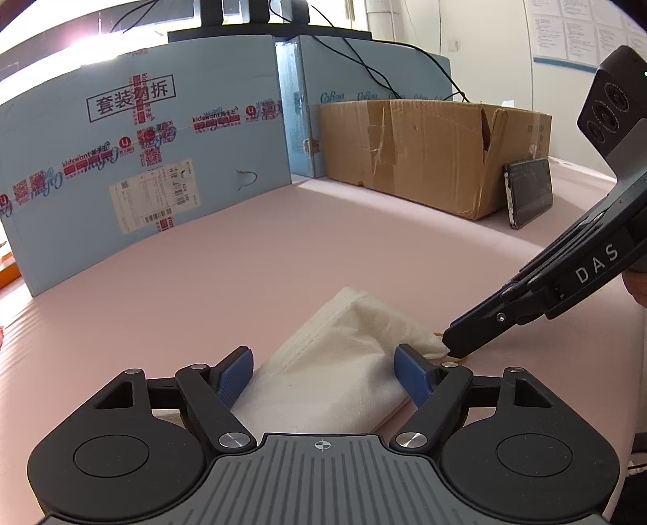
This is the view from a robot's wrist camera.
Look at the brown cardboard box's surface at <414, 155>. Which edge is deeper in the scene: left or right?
the left edge
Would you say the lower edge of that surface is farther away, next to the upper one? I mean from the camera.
yes
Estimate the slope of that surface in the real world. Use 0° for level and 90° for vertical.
87 degrees
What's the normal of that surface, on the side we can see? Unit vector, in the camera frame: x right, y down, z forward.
[-0.81, 0.40, -0.43]
